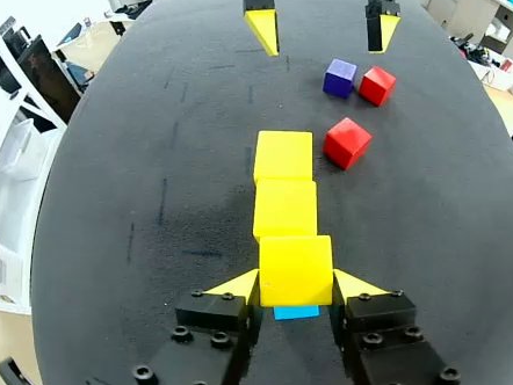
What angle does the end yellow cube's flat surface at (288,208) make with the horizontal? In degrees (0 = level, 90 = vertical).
2 degrees
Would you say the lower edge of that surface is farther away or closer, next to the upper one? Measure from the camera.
Closer
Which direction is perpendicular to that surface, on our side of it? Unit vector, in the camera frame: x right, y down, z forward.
x=-0.08, y=-0.38, z=-0.92
